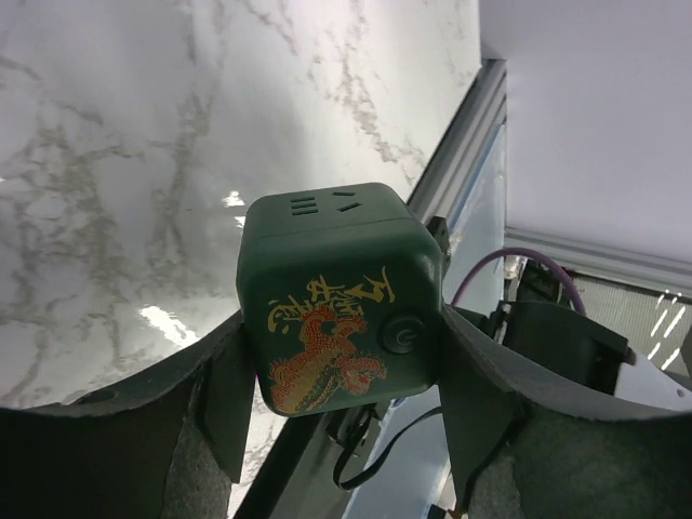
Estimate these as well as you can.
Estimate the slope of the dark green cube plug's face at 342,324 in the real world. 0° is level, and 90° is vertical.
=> 51°
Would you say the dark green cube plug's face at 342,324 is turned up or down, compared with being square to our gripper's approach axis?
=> up
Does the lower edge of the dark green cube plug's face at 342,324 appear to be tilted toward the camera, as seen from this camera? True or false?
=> false
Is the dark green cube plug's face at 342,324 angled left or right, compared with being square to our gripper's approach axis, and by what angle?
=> 8° right
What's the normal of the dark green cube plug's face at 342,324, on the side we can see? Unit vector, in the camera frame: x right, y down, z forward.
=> (0.10, 0.38, -0.92)
